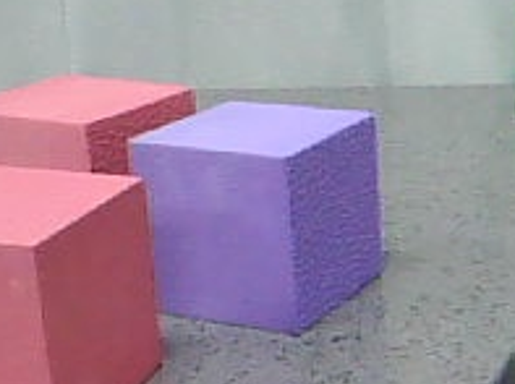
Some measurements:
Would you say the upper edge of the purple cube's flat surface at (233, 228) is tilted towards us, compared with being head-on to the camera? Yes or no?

Yes

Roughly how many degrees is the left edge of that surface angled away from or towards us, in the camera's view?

34 degrees away from us

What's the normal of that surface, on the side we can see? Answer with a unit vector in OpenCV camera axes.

(-0.52, 0.29, -0.80)

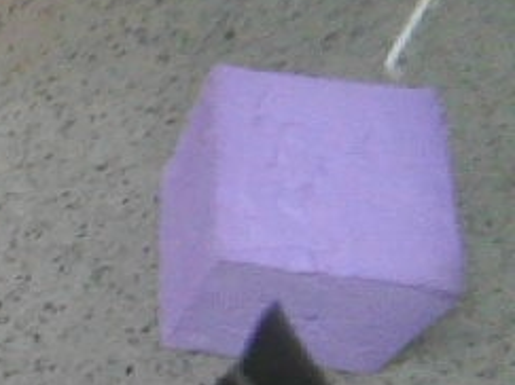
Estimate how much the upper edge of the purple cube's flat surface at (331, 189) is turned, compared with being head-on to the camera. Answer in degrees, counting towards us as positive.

-32

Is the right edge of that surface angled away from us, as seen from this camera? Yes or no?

Yes

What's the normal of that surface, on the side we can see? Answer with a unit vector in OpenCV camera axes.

(0.30, -0.49, -0.82)

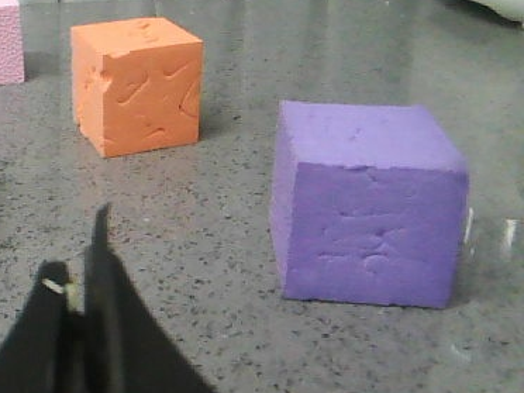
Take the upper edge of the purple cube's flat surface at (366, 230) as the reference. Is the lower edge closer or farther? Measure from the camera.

Farther

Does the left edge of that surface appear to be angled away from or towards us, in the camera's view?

Towards us

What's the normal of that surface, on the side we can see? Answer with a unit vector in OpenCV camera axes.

(0.08, 0.47, -0.88)

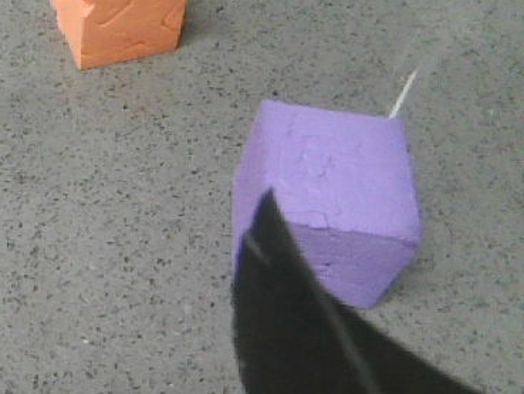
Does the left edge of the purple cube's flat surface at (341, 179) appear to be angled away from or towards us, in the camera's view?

Towards us

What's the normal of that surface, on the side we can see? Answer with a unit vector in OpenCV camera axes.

(0.24, -0.54, -0.80)

